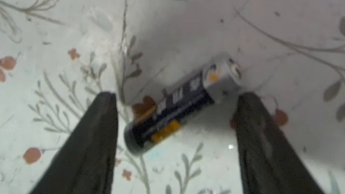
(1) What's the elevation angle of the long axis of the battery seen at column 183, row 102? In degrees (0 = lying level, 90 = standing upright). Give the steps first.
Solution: Ends: right column 236, row 64; left column 126, row 145
Axis, left to right (right, down, forward): [0.77, -0.48, -0.43]
Up: [-0.15, 0.57, -0.80]
Result: 3°
